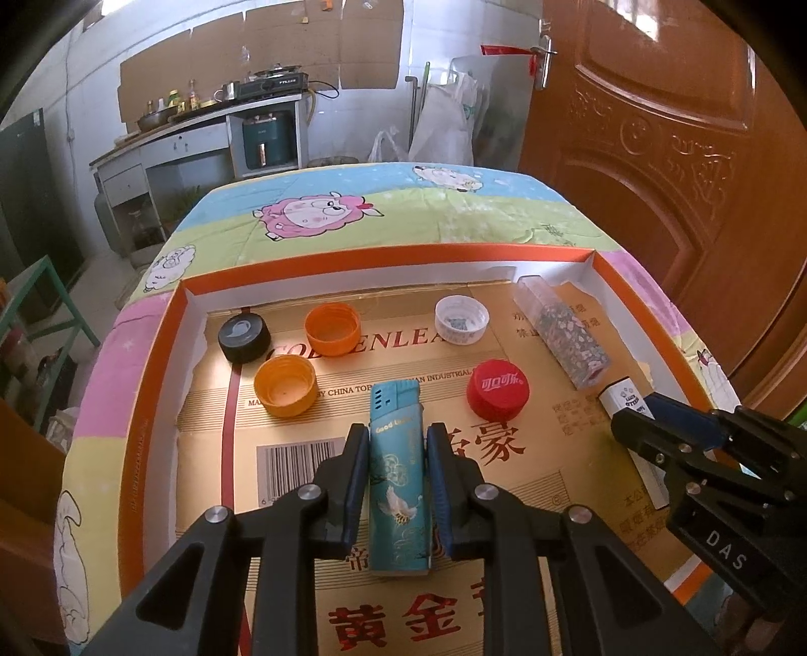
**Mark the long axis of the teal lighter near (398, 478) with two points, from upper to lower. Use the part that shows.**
(396, 380) and (400, 575)

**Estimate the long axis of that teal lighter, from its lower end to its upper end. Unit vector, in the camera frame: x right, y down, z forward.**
(-0.03, -0.74, 0.67)

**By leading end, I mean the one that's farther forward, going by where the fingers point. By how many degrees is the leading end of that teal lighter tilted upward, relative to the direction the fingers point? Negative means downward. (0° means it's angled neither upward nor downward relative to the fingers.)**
37

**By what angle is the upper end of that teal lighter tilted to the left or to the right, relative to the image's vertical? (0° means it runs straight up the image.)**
1 degree left

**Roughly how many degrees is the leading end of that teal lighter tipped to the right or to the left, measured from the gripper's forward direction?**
2 degrees left

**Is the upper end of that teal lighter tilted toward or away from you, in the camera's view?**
away

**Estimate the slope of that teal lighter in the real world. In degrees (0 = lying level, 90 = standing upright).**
3 degrees

